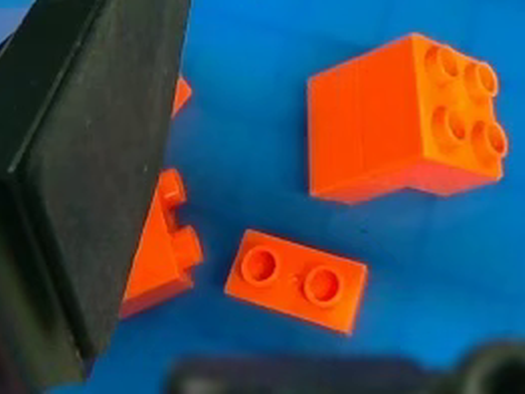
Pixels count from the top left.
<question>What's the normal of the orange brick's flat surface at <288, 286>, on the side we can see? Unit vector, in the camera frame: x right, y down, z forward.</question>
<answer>(-0.16, -0.14, -0.98)</answer>
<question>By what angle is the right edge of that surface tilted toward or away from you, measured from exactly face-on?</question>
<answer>7° toward</answer>
